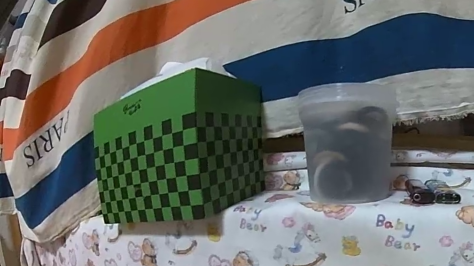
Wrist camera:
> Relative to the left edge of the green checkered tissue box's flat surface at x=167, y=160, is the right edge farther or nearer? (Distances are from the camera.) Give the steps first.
Normal (right, down, forward): [-0.50, 0.00, -0.87]
Result: nearer
